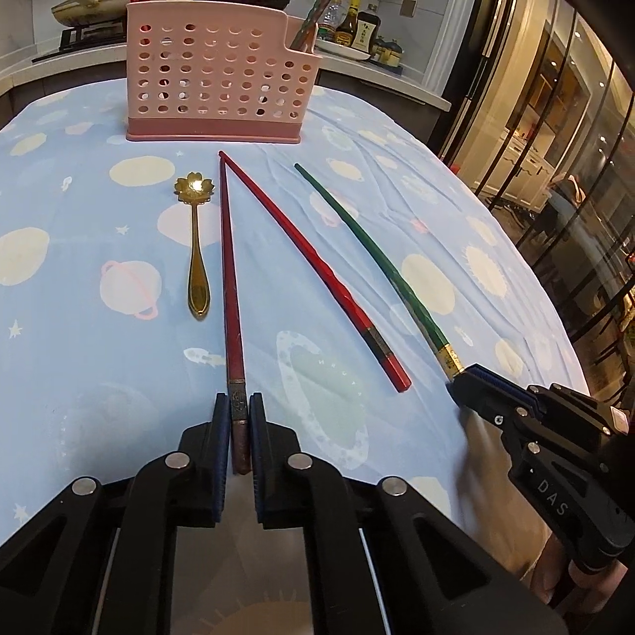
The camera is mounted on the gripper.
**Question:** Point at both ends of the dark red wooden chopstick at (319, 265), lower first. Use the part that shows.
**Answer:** (406, 390) and (219, 151)

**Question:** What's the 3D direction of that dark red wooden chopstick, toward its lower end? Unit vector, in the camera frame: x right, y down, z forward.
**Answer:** x=0.53, y=0.78, z=-0.32

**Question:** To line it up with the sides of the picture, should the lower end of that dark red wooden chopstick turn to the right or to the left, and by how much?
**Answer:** turn it 38° left

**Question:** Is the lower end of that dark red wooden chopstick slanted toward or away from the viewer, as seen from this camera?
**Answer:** toward

